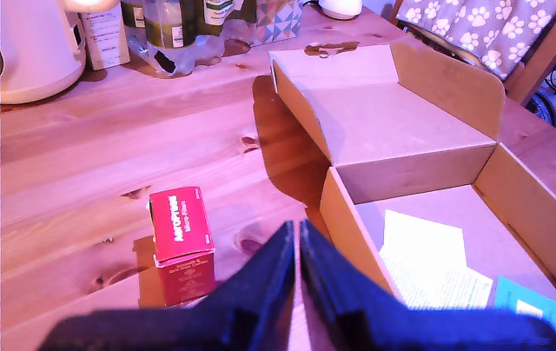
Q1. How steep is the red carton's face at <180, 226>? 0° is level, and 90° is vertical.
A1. 5°

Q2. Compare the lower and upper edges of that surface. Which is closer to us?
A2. Lower

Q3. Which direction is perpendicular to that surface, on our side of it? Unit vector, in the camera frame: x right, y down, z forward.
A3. (0.14, -0.71, -0.69)

